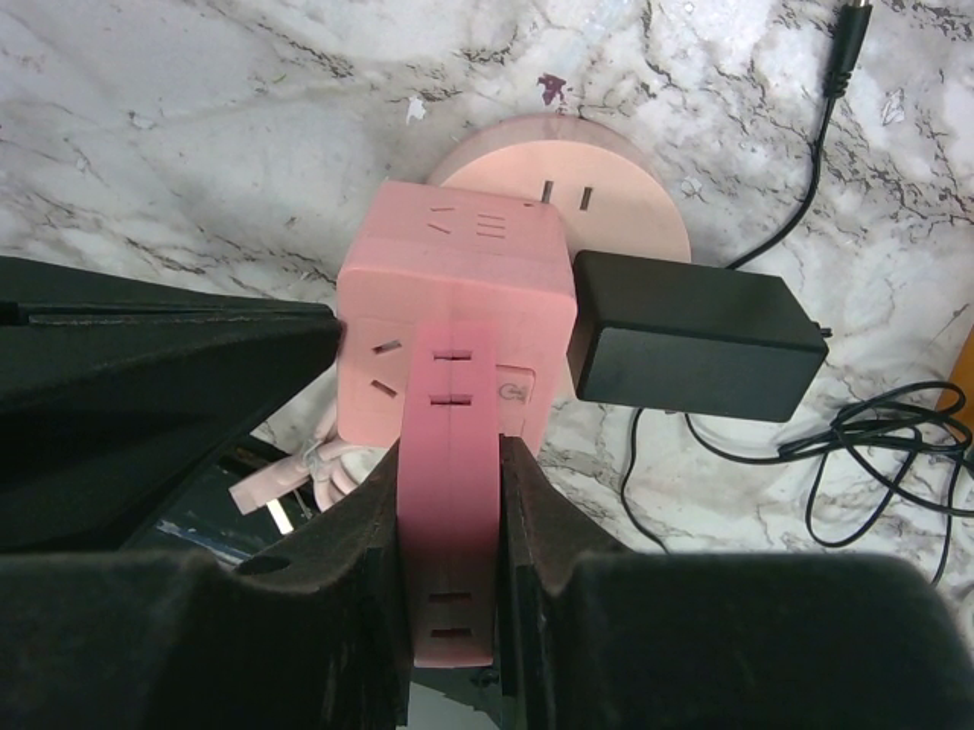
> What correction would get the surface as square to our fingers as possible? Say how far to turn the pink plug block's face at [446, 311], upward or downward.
Turn it 15° down.
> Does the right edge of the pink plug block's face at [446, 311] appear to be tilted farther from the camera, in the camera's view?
No.
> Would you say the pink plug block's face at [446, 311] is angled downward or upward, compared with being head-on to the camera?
Down.
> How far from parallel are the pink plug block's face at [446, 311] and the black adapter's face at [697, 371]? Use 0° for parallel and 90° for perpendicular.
4°.
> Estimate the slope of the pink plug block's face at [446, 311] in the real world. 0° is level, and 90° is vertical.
4°.
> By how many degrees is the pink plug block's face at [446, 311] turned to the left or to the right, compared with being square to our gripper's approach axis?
4° left.
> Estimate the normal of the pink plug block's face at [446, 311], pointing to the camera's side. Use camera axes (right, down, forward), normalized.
x=-0.07, y=0.56, z=-0.83
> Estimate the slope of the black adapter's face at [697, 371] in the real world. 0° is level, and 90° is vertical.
0°.
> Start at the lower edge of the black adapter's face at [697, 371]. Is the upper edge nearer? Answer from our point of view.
Yes.
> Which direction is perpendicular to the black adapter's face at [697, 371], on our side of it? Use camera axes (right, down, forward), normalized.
x=-0.01, y=0.59, z=-0.81
